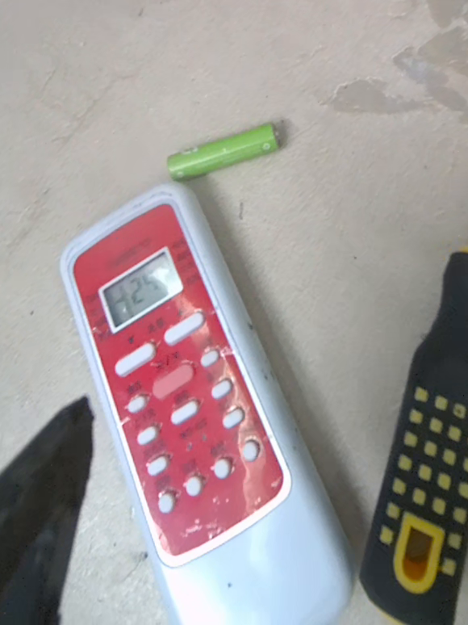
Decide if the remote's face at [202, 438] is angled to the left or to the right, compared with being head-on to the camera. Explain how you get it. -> Normal (right, down, forward): x=-0.29, y=-0.04, z=-0.95
Result: Left
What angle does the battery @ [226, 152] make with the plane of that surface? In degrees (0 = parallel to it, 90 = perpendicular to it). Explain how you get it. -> Ends: left [168, 171]; right [283, 133]
Axis, right to left (right, down, forward): x=-0.93, y=0.23, z=0.28
Other normal: x=-0.29, y=-0.04, z=-0.95
Result: 0 degrees
